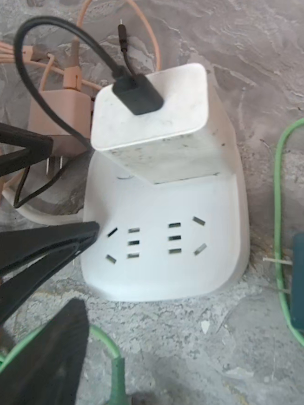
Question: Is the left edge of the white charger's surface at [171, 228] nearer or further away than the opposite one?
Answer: Further away.

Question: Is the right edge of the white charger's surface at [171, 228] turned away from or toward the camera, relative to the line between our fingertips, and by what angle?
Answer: Toward by 18 degrees.

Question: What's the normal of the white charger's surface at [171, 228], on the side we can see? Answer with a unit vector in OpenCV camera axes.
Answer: x=-0.44, y=-0.19, z=-0.88

